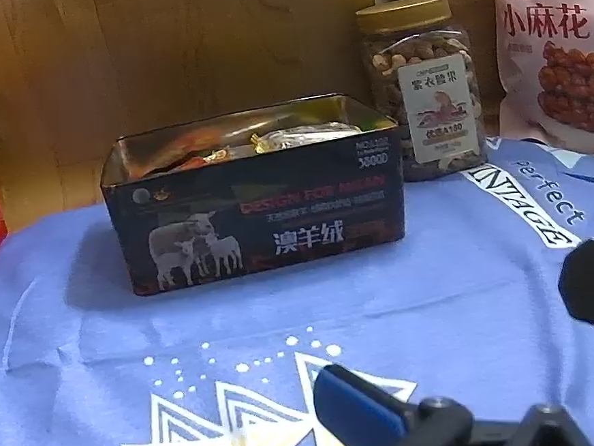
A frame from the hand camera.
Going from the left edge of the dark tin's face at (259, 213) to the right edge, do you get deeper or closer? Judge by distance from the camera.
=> Deeper.
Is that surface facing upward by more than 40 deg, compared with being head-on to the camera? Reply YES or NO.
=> NO
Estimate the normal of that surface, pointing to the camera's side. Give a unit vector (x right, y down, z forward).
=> x=0.24, y=0.41, z=-0.88
